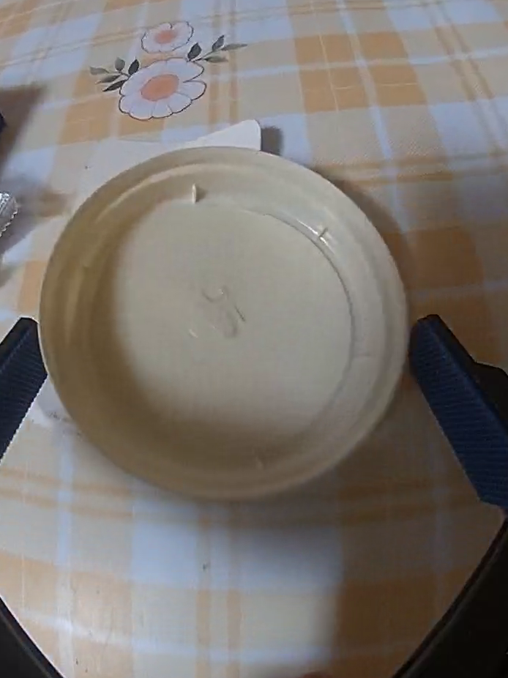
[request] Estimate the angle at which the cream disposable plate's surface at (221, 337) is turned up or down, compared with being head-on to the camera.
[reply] 10° up
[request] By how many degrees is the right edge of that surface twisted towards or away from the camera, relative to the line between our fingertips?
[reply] 6° towards
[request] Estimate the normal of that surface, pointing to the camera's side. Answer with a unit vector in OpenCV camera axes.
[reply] x=-0.06, y=-0.17, z=-0.98
